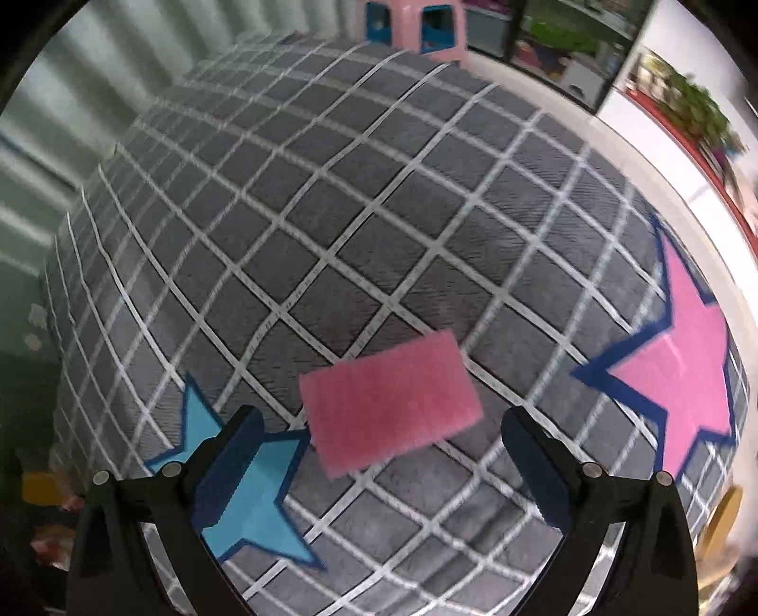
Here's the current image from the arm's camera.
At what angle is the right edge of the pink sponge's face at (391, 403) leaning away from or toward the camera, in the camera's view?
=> Away from the camera by 2 degrees.
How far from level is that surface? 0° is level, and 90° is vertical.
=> 5 degrees.
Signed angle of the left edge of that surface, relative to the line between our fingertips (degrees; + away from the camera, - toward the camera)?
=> 0
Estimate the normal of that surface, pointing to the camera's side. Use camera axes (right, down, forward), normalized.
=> x=0.00, y=-0.26, z=-0.97
